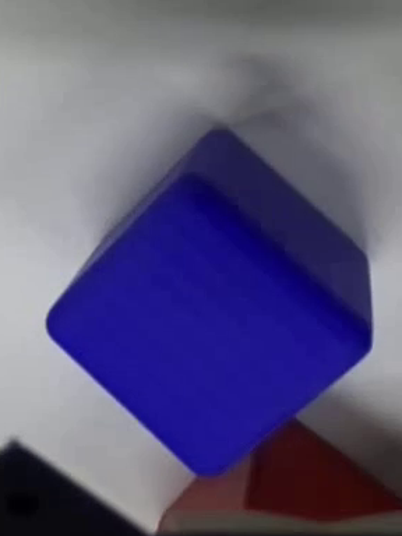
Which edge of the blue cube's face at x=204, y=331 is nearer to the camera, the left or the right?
Right
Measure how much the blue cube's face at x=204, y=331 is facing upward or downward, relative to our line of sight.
24° down
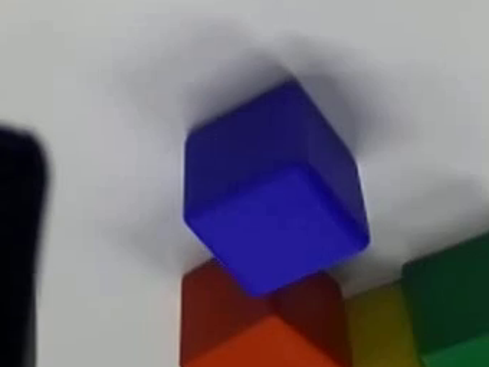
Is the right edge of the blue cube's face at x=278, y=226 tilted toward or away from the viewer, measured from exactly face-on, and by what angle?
4° away
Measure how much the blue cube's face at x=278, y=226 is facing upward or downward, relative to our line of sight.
43° down
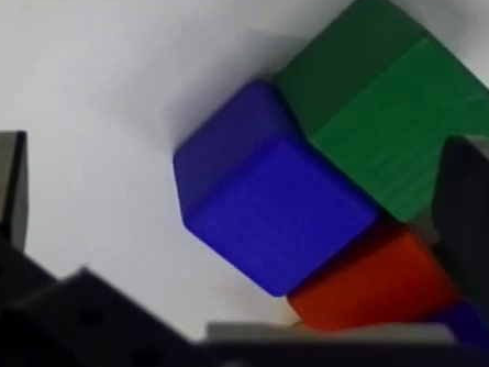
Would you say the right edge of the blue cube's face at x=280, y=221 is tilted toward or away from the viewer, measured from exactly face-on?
Away
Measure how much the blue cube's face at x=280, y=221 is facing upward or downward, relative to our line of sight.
34° down
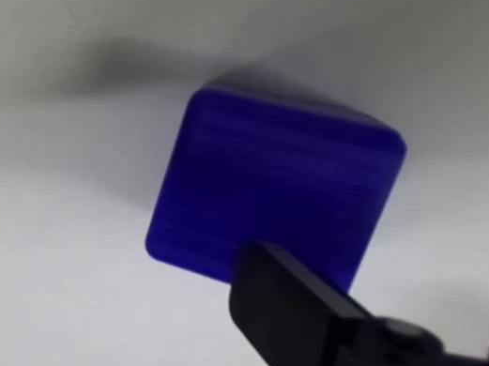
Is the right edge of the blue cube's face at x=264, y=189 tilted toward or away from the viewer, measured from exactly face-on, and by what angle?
1° toward
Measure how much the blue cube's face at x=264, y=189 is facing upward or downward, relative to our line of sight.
11° down
